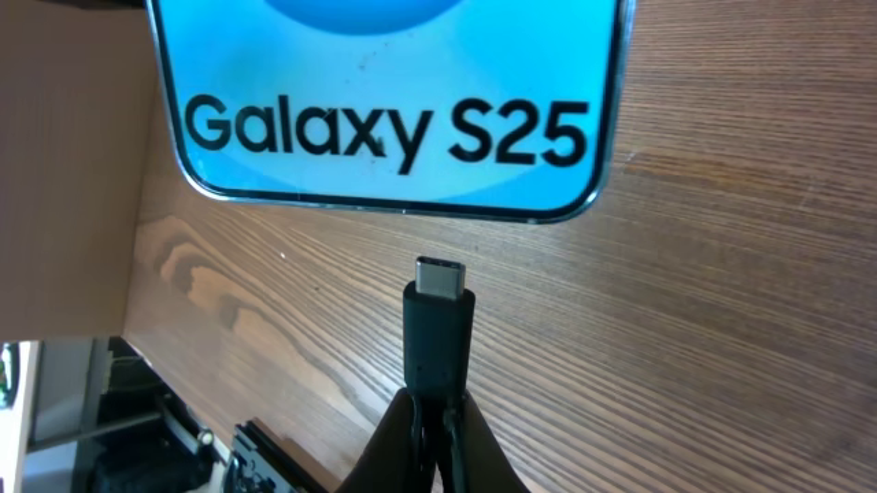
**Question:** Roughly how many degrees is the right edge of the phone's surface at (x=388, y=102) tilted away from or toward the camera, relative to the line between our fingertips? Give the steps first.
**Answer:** Normal (right, down, forward): (-0.18, 0.34, -0.92)
Line between the fingertips: (1.00, 0.01, 0.00)
Result: Toward by 11 degrees.

